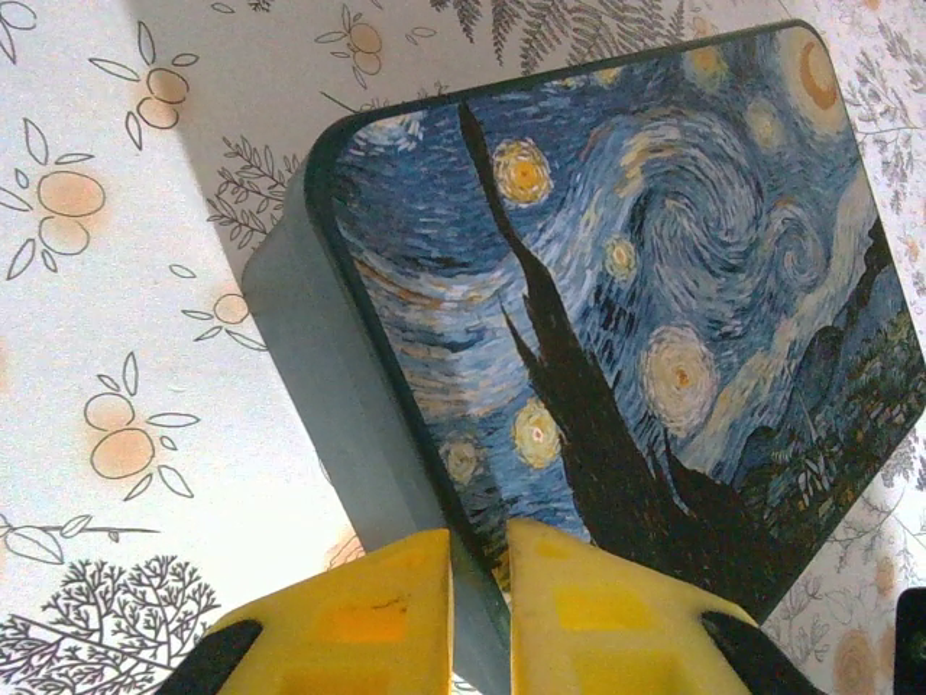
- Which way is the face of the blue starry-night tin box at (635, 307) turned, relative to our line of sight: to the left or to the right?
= Right
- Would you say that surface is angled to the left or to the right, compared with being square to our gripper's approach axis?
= Right
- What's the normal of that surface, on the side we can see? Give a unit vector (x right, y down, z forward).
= (0.51, -0.11, -0.85)
